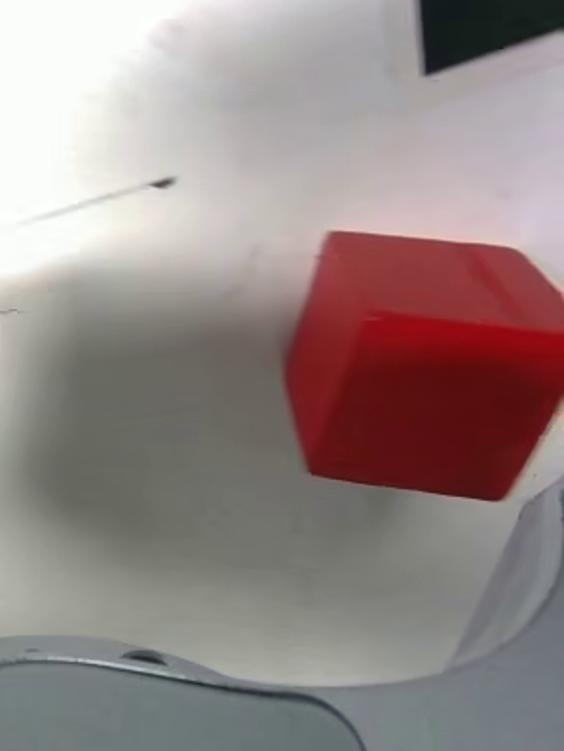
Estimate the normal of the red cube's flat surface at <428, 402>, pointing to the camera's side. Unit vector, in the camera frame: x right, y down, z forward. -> x=0.08, y=0.54, z=-0.84
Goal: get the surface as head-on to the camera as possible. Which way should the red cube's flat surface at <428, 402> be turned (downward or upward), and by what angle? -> Turn it up by 35°.
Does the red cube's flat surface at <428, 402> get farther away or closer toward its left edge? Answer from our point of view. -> Closer.
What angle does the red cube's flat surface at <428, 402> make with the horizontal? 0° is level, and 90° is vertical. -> 2°.
